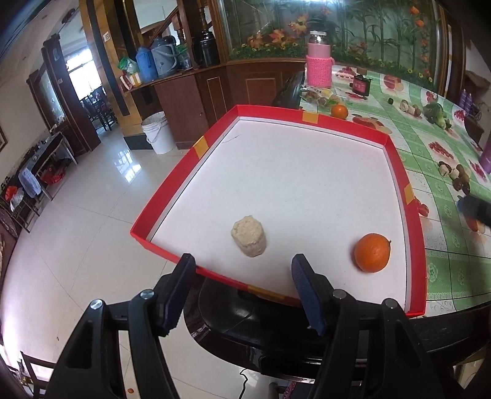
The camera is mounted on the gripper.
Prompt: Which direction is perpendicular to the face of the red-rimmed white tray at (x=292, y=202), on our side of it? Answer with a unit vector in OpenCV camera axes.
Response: x=-0.07, y=-0.64, z=-0.77

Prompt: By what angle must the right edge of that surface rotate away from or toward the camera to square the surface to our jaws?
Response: Turn it 5° away from the camera

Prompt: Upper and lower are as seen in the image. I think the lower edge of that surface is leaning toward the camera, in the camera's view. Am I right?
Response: Yes

